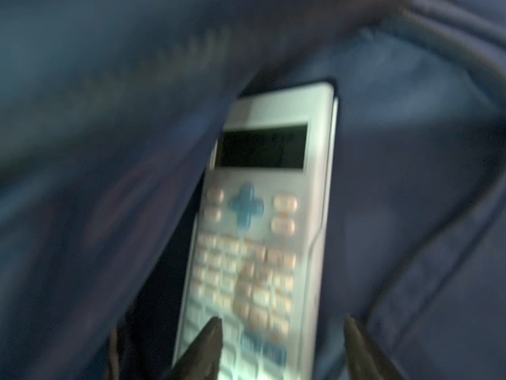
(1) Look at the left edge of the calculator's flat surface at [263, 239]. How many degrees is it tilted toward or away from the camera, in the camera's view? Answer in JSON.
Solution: {"direction": "away", "degrees": 33}
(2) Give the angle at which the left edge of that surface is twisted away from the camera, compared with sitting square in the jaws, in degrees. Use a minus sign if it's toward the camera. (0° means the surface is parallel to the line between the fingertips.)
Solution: 29
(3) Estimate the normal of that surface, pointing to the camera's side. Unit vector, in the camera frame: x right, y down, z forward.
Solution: x=-0.58, y=-0.10, z=-0.81
